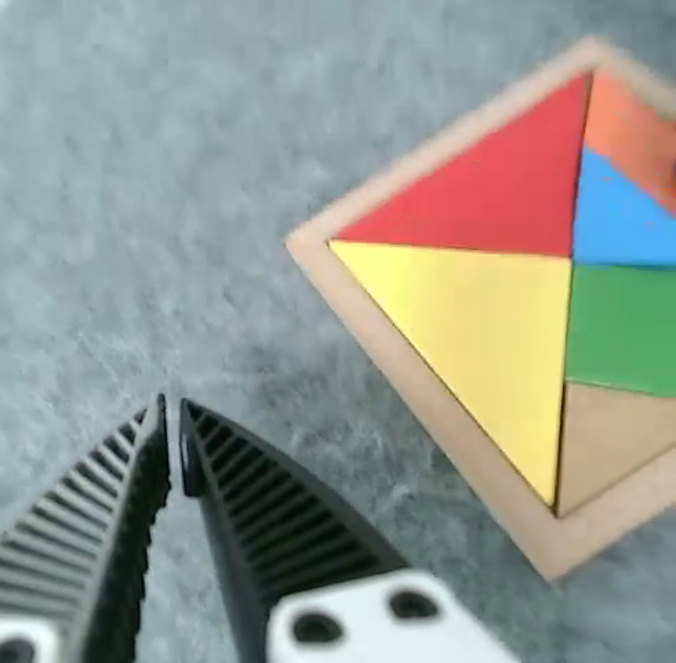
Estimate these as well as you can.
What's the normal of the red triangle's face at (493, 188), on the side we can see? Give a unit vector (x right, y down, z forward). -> [-0.16, -0.42, -0.89]
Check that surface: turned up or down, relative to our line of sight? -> up
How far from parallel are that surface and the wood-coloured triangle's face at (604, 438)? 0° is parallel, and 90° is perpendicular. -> 2 degrees
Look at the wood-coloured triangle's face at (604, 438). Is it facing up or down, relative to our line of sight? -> up
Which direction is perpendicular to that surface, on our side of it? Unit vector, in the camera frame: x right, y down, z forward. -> [-0.13, -0.42, -0.90]
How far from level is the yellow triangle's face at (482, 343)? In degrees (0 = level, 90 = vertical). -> 1 degree
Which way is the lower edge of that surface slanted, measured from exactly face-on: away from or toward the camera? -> toward the camera
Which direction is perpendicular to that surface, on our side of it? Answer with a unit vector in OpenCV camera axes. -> [-0.16, -0.42, -0.89]
